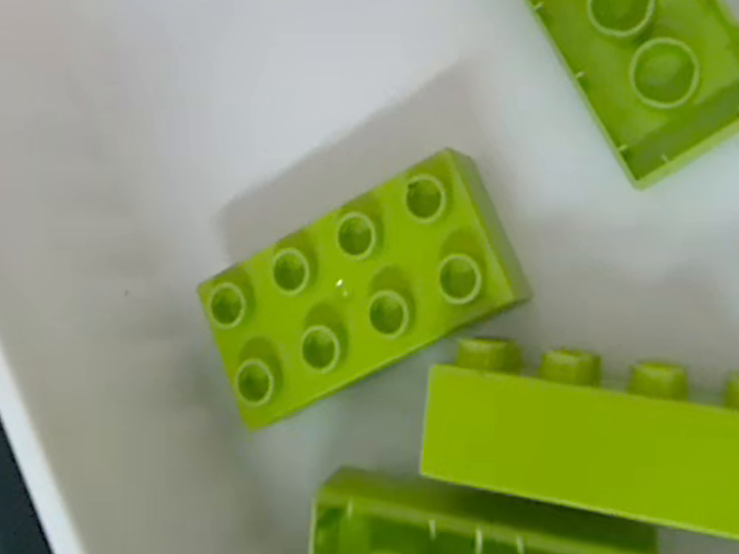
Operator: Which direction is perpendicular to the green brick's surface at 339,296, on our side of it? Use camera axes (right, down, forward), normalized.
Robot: [-0.31, -0.03, -0.95]
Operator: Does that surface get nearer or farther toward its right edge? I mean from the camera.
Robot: nearer
